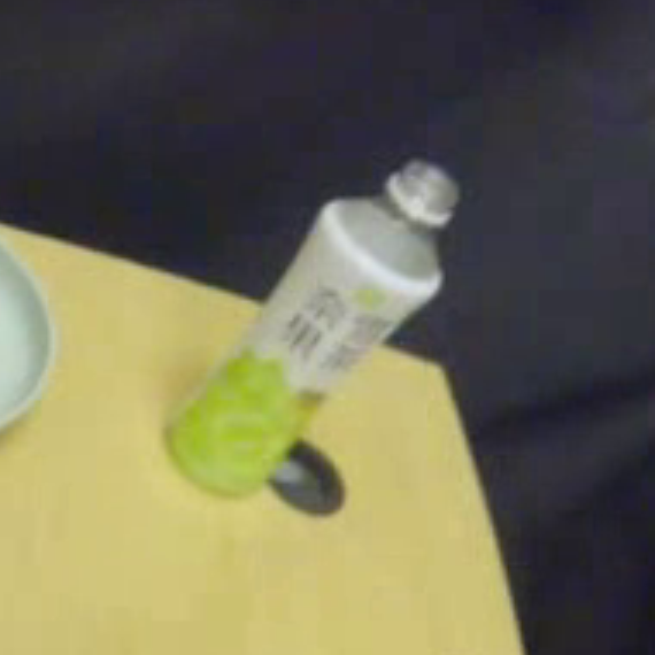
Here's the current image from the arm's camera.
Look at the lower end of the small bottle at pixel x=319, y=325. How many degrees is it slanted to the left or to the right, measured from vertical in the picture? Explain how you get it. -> Ends: lower x=190, y=481; upper x=439, y=169
Result: 39 deg left
